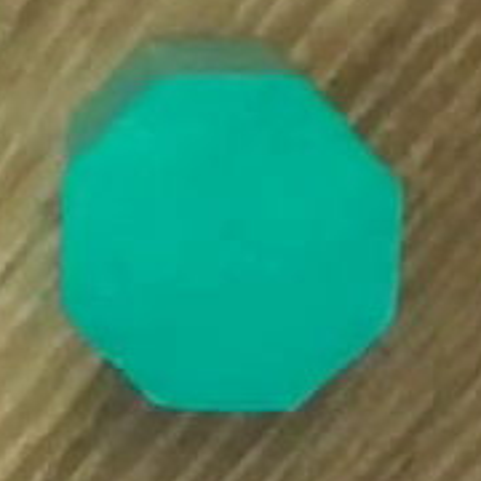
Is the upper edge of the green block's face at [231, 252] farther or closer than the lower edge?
closer

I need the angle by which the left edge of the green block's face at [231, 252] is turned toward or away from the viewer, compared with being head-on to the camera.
3 degrees away

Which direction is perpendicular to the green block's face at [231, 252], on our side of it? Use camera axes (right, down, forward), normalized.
x=-0.04, y=0.24, z=-0.97

